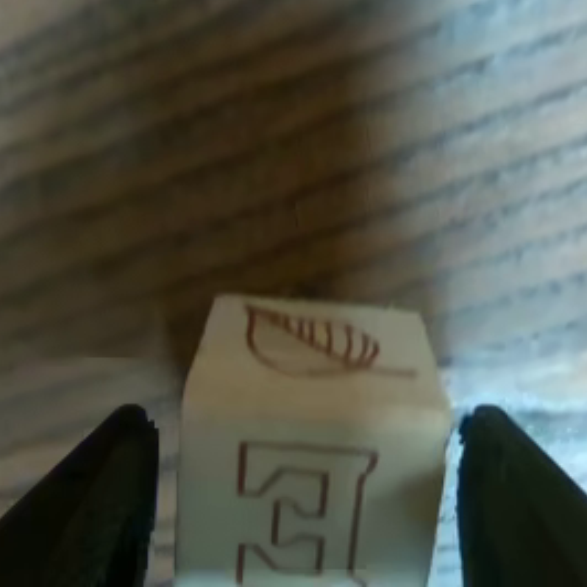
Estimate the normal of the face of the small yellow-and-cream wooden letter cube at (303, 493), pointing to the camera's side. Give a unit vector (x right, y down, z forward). (0.01, 0.34, -0.94)
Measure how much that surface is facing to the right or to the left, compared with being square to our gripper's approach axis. 1° right
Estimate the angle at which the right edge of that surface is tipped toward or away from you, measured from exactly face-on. 1° away
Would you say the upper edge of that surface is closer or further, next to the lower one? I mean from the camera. closer
